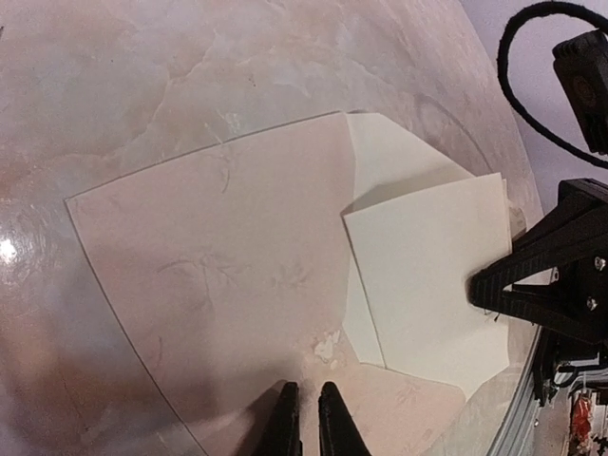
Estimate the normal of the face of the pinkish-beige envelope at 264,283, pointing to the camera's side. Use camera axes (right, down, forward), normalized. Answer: (0.62, -0.18, -0.76)
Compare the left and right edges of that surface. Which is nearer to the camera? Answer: left
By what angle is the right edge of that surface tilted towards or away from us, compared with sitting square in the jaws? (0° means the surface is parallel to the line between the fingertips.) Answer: away by 39 degrees
